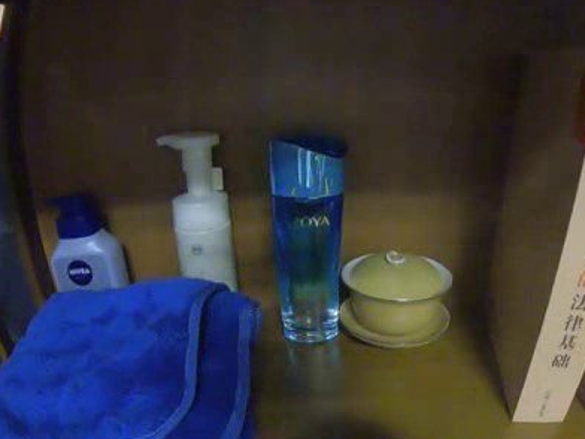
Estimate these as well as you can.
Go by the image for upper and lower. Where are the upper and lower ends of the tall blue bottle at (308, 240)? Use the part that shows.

(310, 137) and (310, 344)

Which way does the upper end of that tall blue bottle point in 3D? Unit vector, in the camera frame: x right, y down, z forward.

x=-0.02, y=-0.92, z=-0.40

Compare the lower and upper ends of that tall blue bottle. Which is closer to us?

Upper.

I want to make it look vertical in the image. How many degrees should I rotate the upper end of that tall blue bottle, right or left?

0 degrees.

